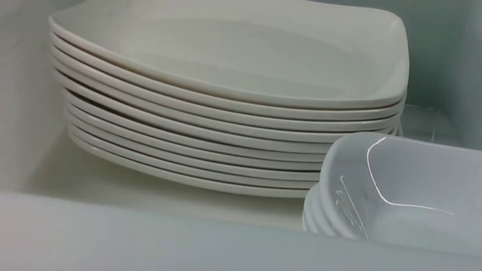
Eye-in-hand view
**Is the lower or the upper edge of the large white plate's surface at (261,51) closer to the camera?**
Lower

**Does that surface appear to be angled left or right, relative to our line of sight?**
Right

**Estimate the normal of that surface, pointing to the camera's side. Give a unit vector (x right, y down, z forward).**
(0.09, -0.86, -0.50)

